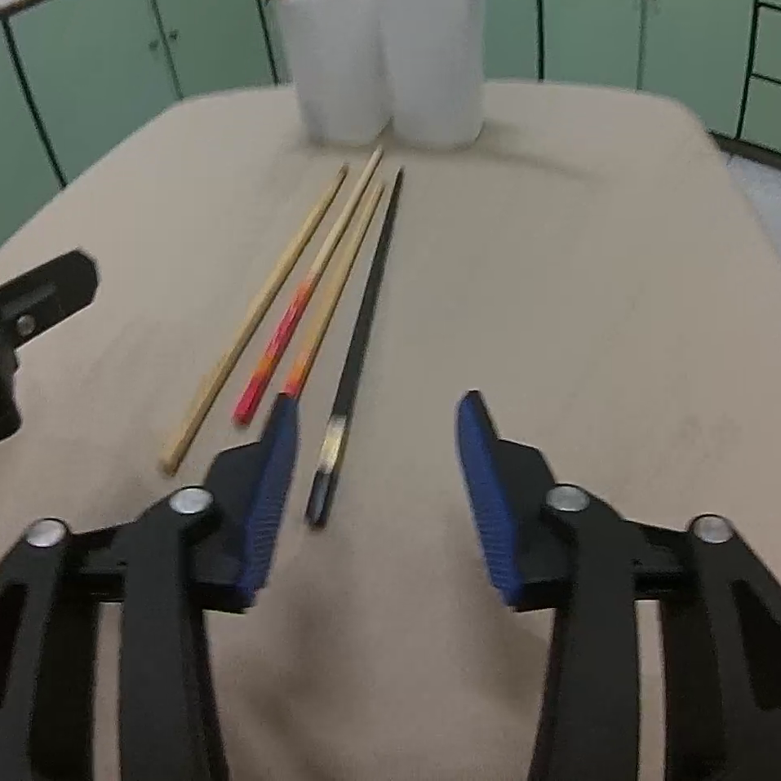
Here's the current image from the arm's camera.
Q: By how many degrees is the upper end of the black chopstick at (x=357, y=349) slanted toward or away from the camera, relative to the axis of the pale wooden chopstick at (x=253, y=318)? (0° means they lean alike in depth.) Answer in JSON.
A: {"direction": "away", "degrees": 3}
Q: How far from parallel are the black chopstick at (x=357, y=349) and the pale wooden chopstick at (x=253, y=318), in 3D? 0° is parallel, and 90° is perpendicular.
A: 6 degrees
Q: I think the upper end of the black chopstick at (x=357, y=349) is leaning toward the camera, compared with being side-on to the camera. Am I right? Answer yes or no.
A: no
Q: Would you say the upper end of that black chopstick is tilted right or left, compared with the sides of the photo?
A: right
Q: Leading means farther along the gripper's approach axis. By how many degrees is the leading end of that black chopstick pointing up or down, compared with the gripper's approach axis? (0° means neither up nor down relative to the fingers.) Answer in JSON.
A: {"direction": "up", "degrees": 24}
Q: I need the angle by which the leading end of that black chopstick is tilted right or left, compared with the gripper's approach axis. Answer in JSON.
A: {"direction": "right", "degrees": 9}
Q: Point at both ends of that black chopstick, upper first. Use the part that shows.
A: (x=401, y=169) and (x=313, y=527)
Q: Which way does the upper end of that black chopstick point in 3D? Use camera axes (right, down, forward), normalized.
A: x=0.13, y=-0.78, z=0.61
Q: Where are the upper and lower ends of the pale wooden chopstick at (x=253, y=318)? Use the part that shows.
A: (x=348, y=166) and (x=164, y=472)
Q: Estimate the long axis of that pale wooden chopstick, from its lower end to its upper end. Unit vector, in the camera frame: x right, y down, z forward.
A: x=0.23, y=-0.78, z=0.59
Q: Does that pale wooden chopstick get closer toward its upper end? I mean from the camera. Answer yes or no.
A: no
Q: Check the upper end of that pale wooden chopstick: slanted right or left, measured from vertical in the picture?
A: right
